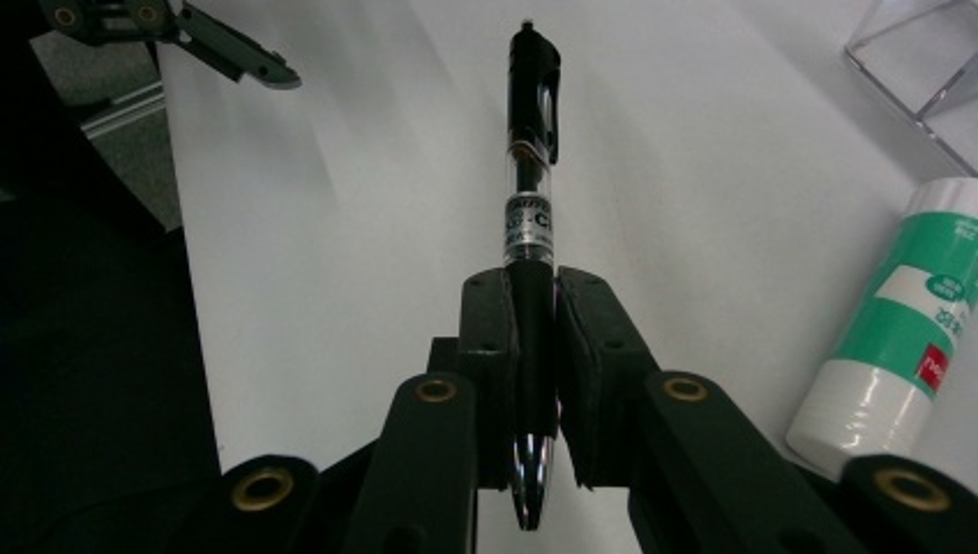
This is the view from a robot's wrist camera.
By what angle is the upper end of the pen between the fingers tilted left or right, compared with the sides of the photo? 0 deg
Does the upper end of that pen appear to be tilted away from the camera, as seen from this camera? yep
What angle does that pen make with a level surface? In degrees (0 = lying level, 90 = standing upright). 6 deg
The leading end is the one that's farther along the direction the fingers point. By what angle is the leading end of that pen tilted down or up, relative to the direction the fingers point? up by 43 deg
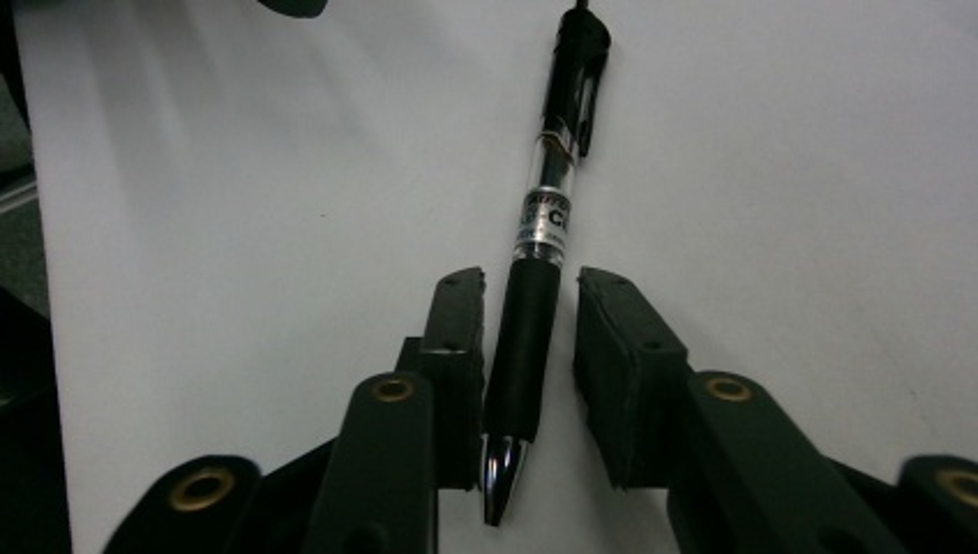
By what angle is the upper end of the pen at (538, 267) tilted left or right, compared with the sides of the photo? right by 10 deg
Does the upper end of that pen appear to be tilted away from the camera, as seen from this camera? yep
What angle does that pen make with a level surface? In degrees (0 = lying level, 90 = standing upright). 0 deg
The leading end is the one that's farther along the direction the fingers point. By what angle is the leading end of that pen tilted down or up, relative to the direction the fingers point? up by 46 deg
